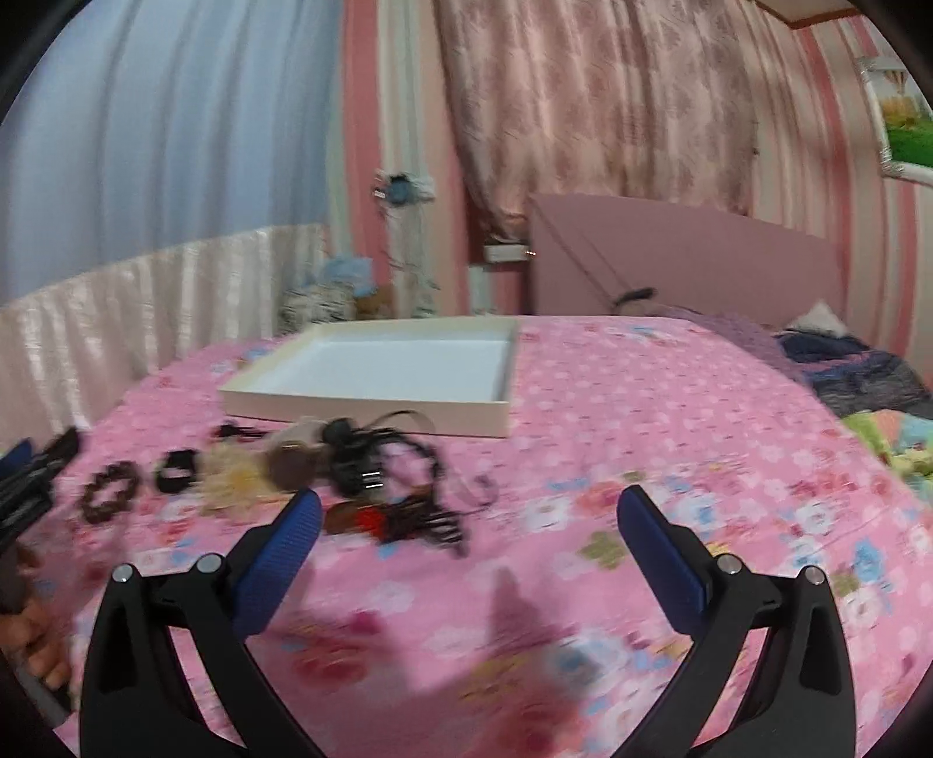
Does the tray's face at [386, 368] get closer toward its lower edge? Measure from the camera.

yes

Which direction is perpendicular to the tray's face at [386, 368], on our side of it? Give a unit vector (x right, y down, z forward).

x=-0.06, y=-0.90, z=-0.44

